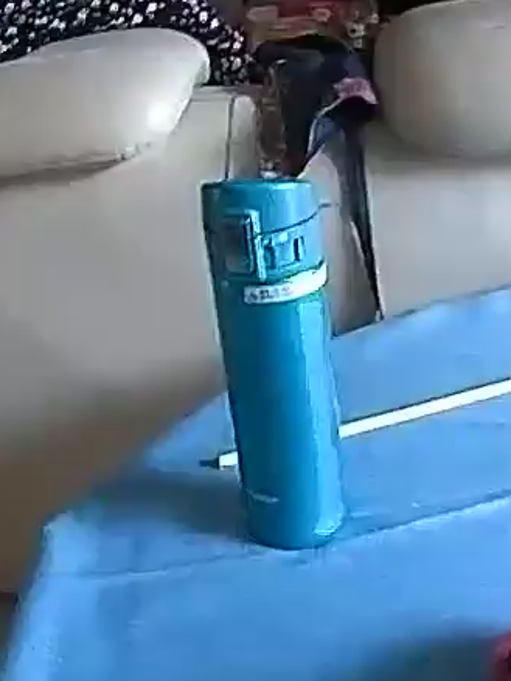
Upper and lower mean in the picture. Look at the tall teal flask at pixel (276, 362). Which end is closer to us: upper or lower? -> upper
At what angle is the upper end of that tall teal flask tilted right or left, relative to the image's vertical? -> 8 deg left
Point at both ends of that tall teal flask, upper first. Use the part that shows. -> (250, 177) and (302, 547)
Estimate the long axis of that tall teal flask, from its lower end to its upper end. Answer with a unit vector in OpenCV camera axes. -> [-0.13, -0.89, -0.44]
